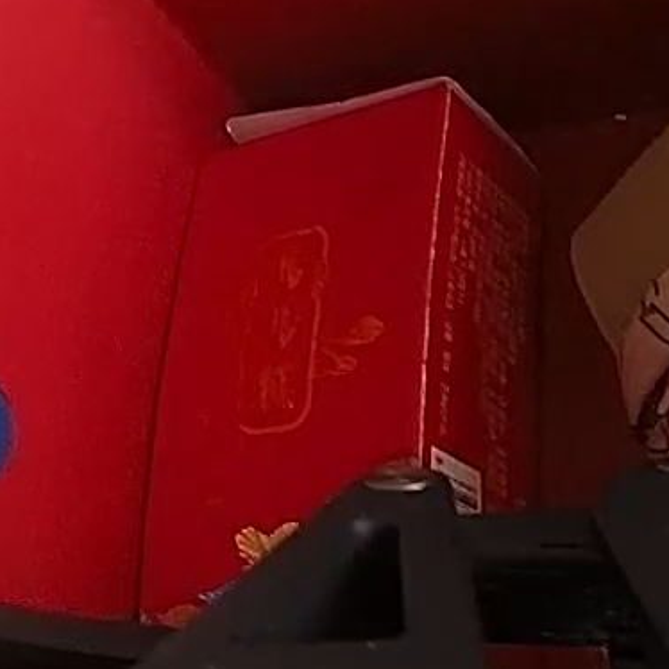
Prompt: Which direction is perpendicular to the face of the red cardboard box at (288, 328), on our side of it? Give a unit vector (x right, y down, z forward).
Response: [-0.60, -0.39, -0.70]

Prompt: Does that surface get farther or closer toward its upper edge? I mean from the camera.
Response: Farther.

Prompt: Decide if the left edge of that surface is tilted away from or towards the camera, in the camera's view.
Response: Away.

